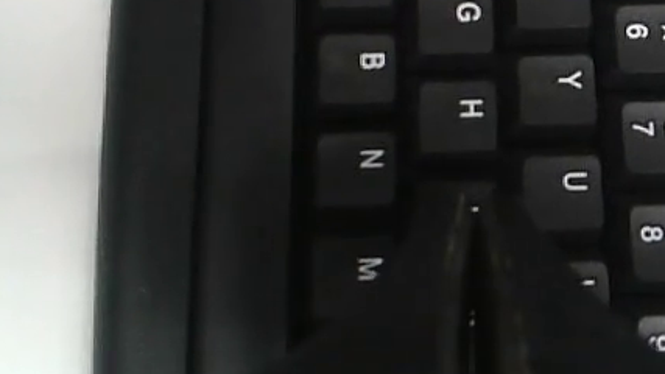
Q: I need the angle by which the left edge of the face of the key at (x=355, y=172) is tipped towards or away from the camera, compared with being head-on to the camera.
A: 7° away
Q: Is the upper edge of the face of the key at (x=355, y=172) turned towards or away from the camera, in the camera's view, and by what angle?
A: 4° away
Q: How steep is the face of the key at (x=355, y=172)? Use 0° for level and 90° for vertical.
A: 1°
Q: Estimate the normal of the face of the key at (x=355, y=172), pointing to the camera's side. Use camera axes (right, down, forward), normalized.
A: x=-0.14, y=-0.06, z=-0.99
